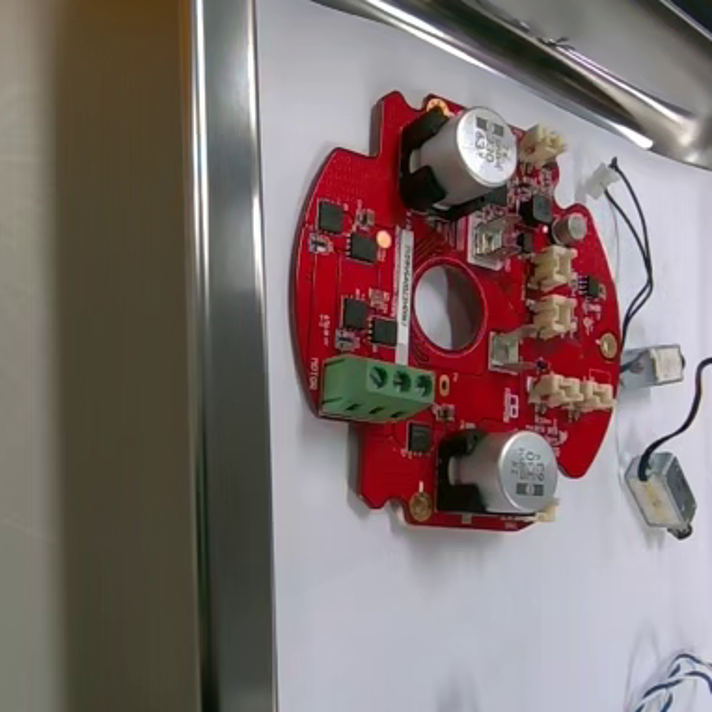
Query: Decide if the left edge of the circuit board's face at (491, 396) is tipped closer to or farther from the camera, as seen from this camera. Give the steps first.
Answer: Normal (right, down, forward): [0.53, -0.13, -0.83]
Result: Closer.
